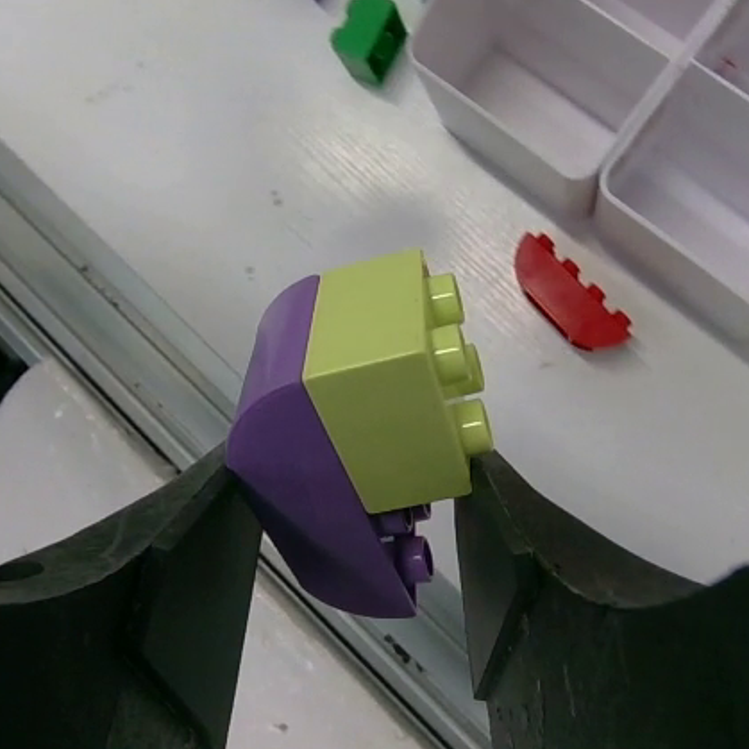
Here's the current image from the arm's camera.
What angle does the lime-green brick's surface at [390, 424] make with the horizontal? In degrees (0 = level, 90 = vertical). 42 degrees
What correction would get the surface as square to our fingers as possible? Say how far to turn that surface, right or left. 0 degrees
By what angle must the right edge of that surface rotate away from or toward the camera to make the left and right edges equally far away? turn it 1 degree away from the camera
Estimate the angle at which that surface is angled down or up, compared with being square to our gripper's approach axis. 12 degrees up
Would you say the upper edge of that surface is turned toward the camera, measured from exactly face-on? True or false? true
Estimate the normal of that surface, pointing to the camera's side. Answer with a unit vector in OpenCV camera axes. x=-0.03, y=0.63, z=-0.78
